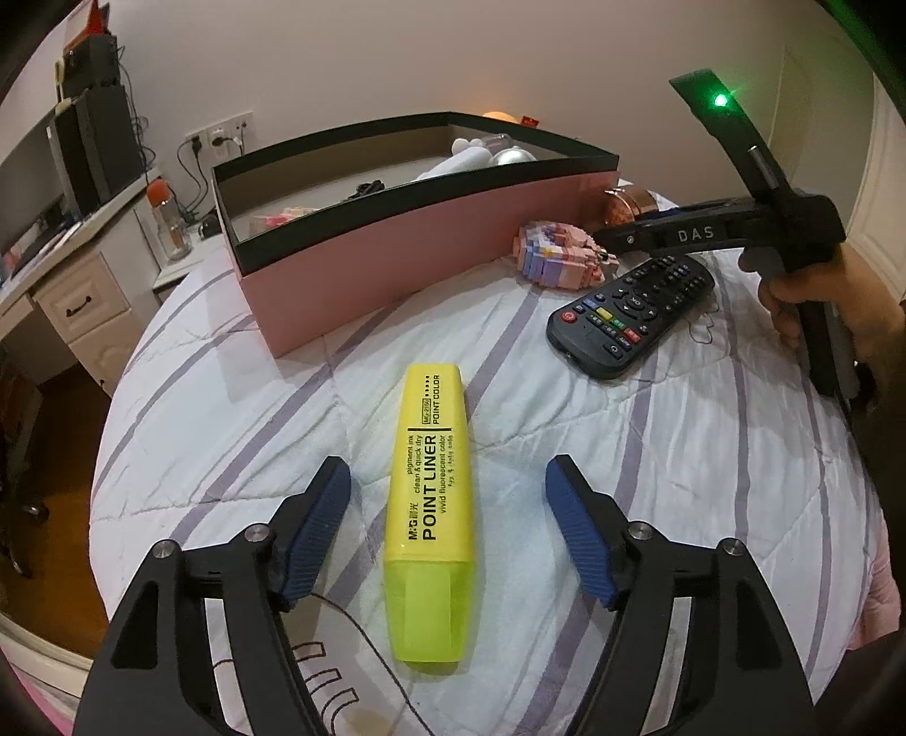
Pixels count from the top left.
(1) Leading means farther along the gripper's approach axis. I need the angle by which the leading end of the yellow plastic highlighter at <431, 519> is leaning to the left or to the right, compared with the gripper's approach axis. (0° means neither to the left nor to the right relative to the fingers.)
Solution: 0°
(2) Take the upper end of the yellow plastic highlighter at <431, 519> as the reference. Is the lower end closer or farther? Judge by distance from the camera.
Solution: closer
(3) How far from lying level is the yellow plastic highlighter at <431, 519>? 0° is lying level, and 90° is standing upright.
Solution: 1°
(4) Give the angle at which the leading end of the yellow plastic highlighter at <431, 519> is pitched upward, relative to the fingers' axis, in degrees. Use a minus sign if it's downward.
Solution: 33
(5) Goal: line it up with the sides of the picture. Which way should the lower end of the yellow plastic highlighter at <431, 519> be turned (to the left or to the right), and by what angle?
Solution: turn it 1° right
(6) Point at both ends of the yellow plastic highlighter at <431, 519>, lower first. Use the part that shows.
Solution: <430, 671> and <433, 363>
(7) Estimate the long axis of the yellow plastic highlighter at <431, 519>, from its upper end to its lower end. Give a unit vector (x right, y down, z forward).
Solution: [0.02, 0.74, -0.68]
